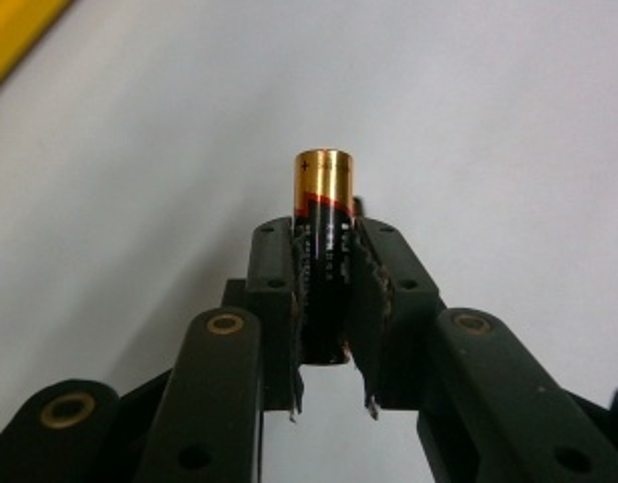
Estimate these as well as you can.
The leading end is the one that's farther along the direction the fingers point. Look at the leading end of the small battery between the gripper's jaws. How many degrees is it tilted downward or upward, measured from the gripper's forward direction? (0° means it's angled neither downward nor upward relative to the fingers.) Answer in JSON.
{"direction": "up", "degrees": 69}
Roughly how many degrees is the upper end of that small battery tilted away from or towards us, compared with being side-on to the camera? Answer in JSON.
{"direction": "away", "degrees": 1}
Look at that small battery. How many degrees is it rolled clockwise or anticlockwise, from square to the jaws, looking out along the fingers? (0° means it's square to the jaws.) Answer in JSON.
{"direction": "none", "degrees": 0}
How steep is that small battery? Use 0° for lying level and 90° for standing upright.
11°
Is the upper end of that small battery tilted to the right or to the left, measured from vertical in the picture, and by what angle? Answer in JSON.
{"direction": "none", "degrees": 0}
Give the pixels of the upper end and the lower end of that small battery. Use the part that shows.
x=323, y=149 and x=324, y=363
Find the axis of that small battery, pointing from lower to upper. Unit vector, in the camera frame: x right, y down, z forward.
(0.00, -1.00, 0.05)
